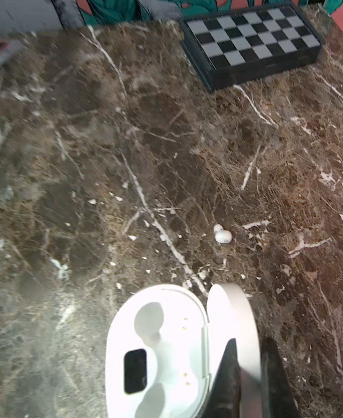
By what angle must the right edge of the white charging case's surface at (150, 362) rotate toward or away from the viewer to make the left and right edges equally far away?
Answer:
turn it 5 degrees toward the viewer
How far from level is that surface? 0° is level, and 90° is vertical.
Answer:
20 degrees
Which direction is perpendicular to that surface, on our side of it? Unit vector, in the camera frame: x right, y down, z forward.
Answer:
x=0.13, y=-0.17, z=-0.98
